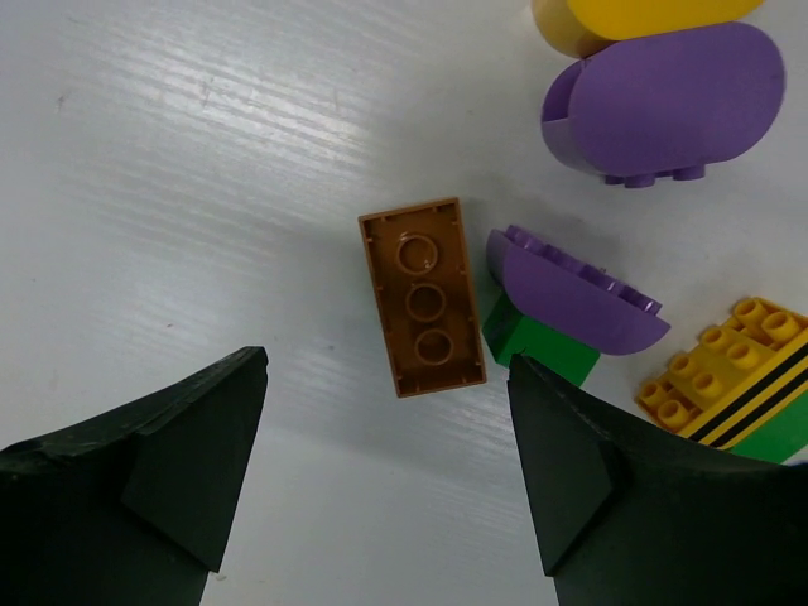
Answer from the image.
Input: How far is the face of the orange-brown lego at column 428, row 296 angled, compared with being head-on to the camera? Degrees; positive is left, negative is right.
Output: 1
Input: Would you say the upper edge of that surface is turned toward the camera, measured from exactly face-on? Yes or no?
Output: Yes
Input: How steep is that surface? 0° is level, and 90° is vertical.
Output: 4°
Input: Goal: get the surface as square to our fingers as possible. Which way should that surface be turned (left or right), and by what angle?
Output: Turn it 4° right
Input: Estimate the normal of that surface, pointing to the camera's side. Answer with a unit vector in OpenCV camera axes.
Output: (-0.06, 0.30, -0.95)
